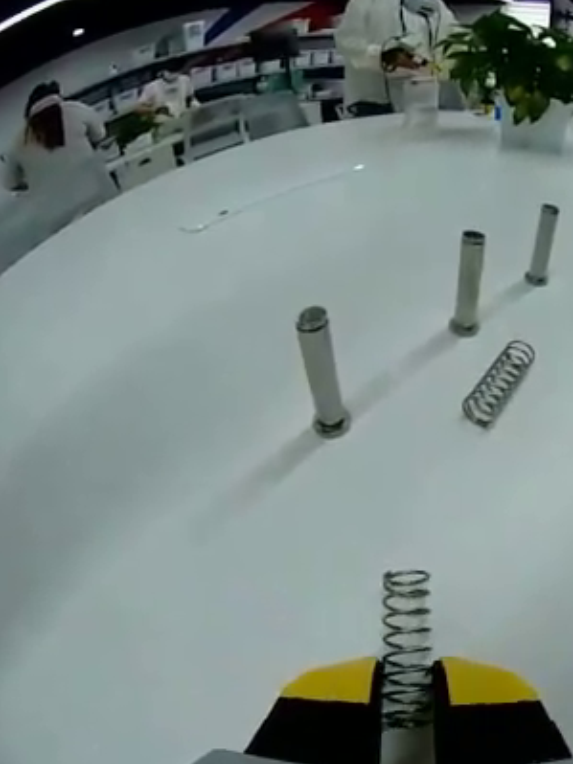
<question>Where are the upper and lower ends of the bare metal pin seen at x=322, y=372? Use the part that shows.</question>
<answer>x=310, y=307 and x=335, y=436</answer>
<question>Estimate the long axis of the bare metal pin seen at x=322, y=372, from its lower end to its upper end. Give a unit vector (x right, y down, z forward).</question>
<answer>(-0.22, -0.72, -0.66)</answer>
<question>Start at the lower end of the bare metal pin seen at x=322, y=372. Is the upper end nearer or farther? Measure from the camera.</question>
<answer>Nearer.</answer>
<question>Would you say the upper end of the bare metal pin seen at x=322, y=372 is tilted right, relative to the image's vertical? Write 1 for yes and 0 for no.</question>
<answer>0</answer>
